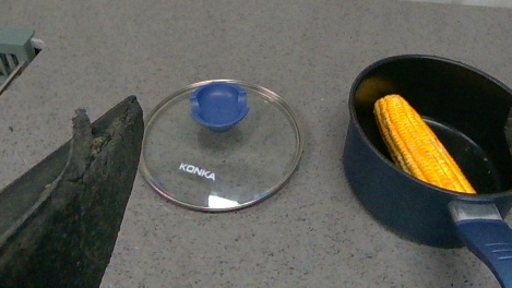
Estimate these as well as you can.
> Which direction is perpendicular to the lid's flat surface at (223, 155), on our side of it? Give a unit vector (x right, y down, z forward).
[0.03, -0.67, -0.74]
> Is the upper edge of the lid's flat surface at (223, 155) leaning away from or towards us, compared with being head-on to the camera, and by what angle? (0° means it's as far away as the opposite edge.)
41 degrees away.
